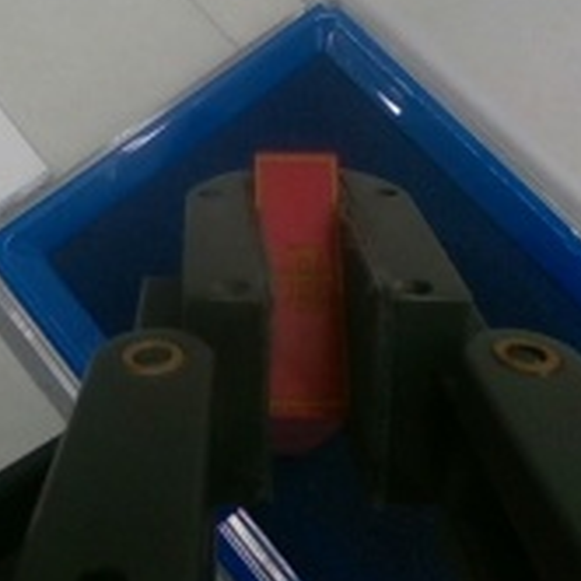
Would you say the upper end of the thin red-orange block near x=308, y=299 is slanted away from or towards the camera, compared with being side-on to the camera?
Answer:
Away from the camera
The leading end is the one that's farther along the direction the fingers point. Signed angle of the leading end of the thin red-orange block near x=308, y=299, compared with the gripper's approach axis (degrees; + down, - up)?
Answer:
-49
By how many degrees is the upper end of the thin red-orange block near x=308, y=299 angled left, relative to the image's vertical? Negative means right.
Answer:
4
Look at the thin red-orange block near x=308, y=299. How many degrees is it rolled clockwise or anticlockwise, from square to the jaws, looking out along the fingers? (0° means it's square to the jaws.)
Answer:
2° anticlockwise
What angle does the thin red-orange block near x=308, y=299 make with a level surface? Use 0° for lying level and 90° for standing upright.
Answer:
0°
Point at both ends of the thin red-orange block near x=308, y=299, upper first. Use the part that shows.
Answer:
x=297, y=153 and x=318, y=452
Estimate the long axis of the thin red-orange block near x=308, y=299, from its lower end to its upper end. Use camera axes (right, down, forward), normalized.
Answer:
[-0.05, -0.96, 0.29]
